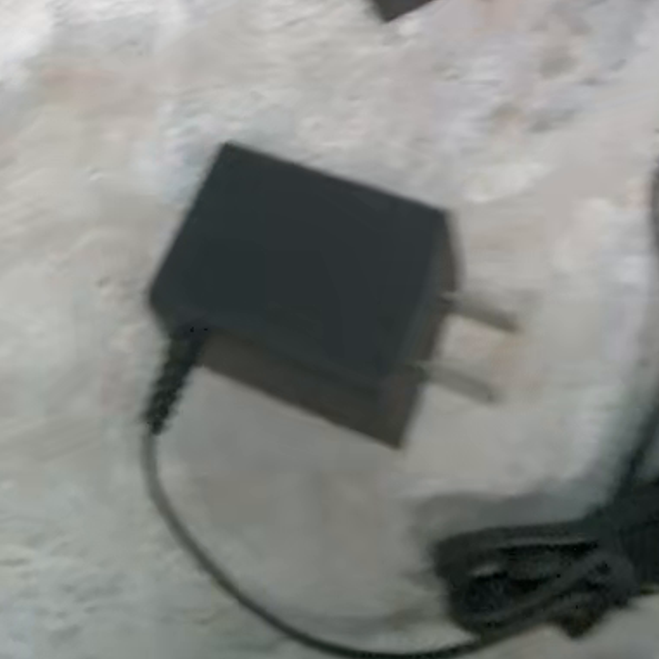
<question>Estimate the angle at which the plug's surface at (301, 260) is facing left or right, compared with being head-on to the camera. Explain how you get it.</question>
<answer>Normal (right, down, forward): (-0.16, -0.42, -0.89)
Result: 12 degrees left</answer>
